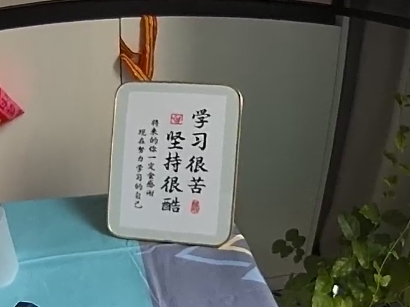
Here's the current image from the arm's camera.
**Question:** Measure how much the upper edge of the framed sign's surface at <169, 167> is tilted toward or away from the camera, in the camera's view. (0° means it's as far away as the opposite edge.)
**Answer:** 0°.

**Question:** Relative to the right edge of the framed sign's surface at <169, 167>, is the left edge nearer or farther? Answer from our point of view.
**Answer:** Farther.

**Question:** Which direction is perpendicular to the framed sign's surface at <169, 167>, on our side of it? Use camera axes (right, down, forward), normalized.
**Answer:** (-0.08, -0.04, -1.00)

